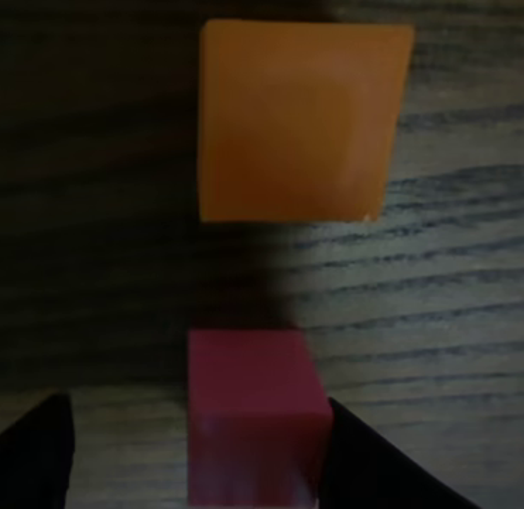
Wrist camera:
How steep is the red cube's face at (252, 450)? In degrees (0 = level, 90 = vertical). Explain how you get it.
Normal (right, down, forward): x=0.17, y=0.30, z=-0.94
Up: x=0.16, y=0.41, z=-0.90
Result: 7°

